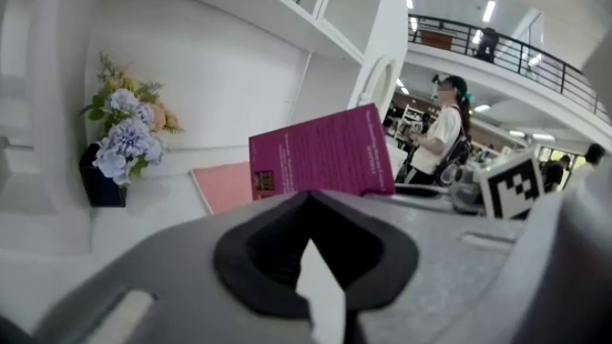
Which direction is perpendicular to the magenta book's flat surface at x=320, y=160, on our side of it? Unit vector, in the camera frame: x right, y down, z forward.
(-0.47, 0.13, -0.87)

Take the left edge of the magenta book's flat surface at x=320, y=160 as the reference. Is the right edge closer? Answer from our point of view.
Yes

